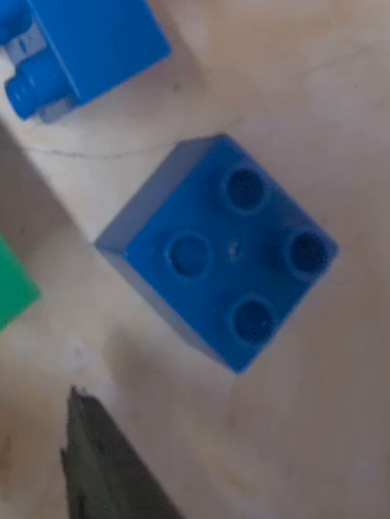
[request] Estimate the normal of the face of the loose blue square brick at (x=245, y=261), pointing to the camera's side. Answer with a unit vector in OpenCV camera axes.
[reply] (0.39, 0.10, -0.92)
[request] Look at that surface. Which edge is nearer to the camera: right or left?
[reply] left
